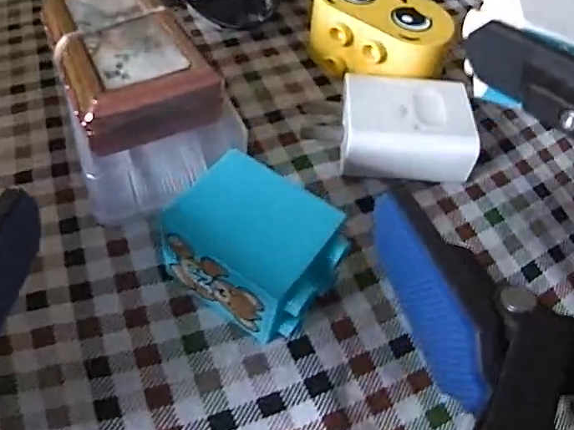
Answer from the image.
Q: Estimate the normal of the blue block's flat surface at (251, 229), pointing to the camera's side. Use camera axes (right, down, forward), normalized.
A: [0.09, -0.54, -0.83]
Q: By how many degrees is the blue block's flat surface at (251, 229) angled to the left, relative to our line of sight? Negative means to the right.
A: -3
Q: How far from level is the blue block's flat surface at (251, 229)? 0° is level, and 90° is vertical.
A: 1 deg
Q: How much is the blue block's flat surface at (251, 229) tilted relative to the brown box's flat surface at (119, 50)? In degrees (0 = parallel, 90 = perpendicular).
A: 3 deg
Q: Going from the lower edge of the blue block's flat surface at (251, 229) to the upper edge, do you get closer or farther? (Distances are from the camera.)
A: farther
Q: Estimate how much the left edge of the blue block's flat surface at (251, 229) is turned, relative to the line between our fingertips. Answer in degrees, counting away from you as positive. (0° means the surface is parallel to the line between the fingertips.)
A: 2
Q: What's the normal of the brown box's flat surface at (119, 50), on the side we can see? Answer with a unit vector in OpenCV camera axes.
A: [0.11, -0.59, -0.80]
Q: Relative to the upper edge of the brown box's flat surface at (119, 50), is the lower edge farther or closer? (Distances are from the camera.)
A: closer
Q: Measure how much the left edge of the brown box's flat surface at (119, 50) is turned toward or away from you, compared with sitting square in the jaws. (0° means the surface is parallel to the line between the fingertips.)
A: 1 deg away
